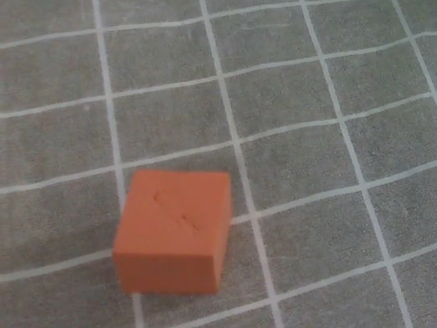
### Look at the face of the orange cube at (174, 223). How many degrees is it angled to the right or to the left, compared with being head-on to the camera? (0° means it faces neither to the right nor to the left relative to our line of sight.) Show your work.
Normal (right, down, forward): (-0.03, -0.52, -0.85)
Result: 5° left.

